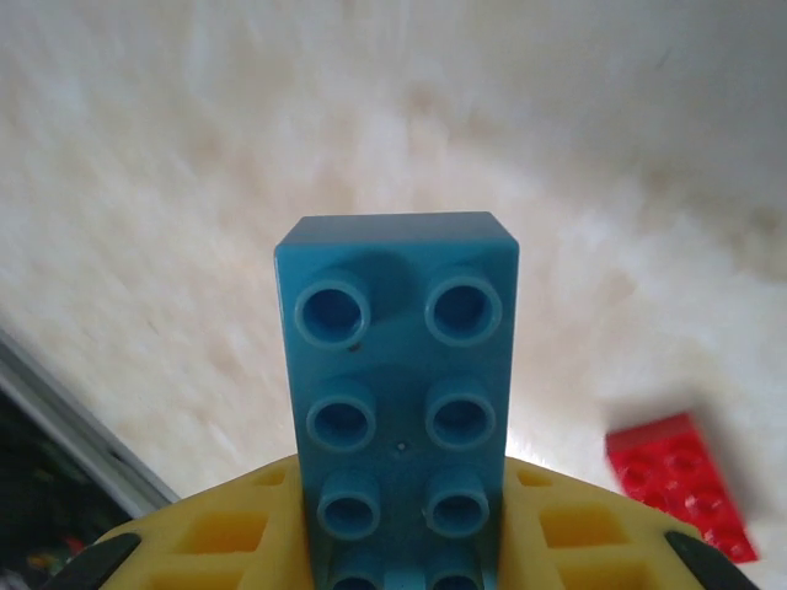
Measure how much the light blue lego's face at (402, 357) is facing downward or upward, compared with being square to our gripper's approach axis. 10 degrees up
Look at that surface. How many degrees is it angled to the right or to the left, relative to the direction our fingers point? 1 degree left
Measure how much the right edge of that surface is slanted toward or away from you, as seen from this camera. 0 degrees
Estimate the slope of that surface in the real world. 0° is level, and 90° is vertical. 22 degrees
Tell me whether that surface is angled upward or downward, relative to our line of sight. down
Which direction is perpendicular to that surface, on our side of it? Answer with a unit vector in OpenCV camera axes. x=-0.02, y=0.27, z=-0.96
